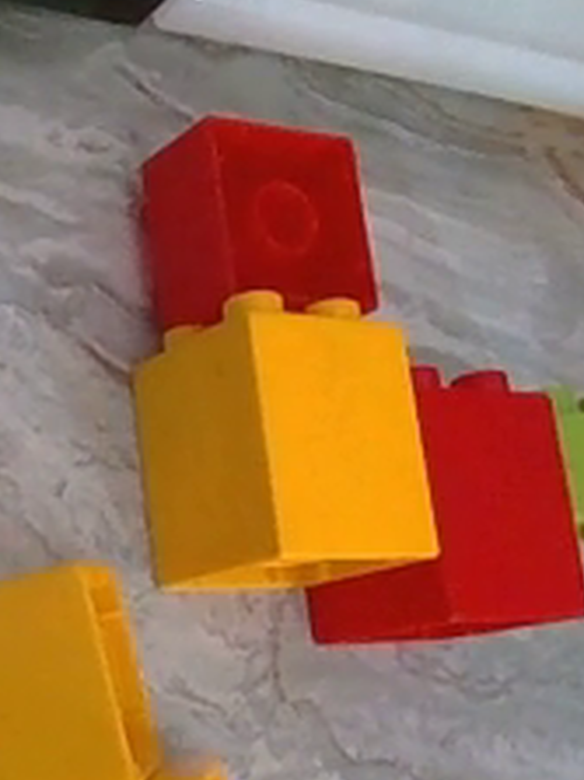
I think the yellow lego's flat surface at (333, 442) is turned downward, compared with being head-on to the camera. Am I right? Nope.
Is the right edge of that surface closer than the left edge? Nope.
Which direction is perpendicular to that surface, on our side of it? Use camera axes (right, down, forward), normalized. (0.63, -0.28, -0.73)
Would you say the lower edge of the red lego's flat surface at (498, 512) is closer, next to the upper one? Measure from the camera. Yep.
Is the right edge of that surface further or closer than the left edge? Further.
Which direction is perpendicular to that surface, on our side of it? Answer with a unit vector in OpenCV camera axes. (0.61, -0.28, -0.74)
